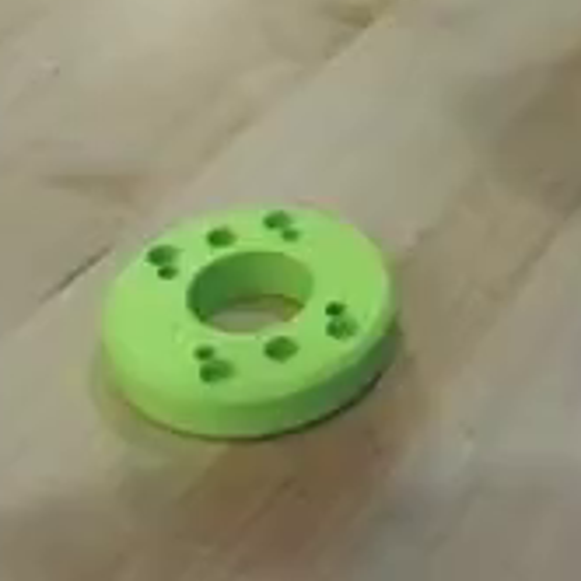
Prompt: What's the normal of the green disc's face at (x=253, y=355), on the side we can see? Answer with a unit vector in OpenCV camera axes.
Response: (-0.11, -0.73, -0.67)

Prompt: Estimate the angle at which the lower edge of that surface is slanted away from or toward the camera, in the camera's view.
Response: Toward the camera by 45°

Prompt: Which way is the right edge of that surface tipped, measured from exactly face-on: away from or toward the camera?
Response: Toward the camera

